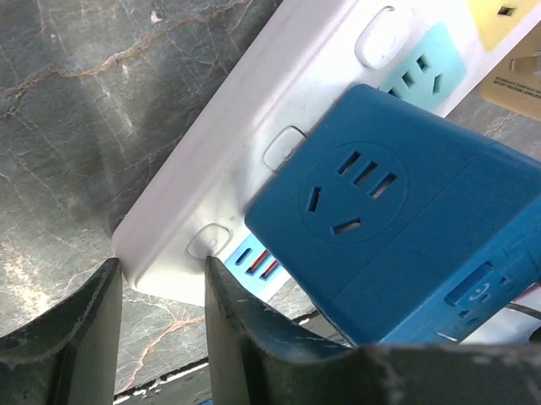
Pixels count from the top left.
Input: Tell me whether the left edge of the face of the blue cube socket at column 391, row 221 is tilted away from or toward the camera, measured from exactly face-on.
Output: away
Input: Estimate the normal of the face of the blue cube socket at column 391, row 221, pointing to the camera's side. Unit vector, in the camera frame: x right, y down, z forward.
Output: x=-0.53, y=-0.28, z=-0.80
